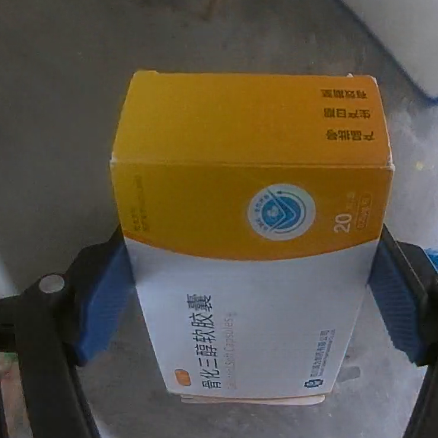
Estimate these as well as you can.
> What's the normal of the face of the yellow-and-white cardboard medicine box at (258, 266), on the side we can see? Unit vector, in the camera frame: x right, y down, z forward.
x=-0.08, y=0.55, z=-0.83
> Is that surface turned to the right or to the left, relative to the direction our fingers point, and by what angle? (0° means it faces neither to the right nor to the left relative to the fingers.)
Left by 1°
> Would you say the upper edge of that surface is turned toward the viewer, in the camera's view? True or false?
True
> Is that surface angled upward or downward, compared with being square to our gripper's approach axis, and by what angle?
Down by 3°
